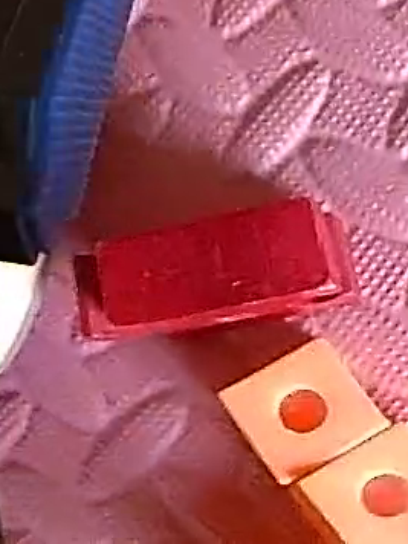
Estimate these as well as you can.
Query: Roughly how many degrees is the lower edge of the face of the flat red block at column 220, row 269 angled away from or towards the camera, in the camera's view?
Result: Towards the camera by 3°.
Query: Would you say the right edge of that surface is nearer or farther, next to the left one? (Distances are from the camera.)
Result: Nearer.
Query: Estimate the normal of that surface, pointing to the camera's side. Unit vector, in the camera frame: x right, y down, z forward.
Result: (-0.37, -0.05, -0.93)
